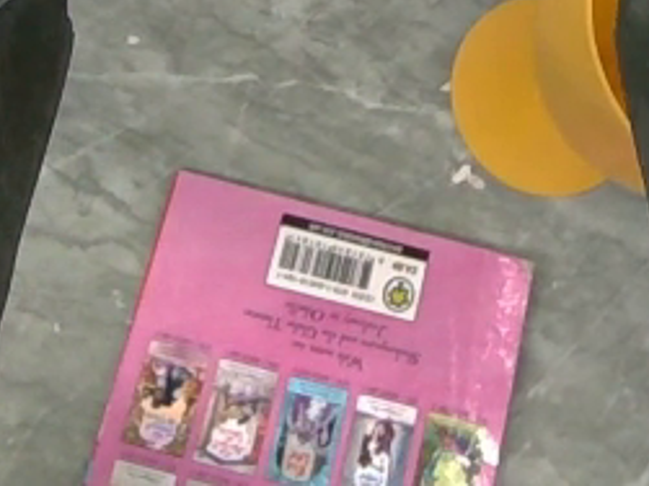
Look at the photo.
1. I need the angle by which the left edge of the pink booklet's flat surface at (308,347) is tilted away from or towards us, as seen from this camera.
2 degrees towards us
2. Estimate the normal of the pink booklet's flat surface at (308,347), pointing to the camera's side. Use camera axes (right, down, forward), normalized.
x=0.04, y=0.02, z=-1.00
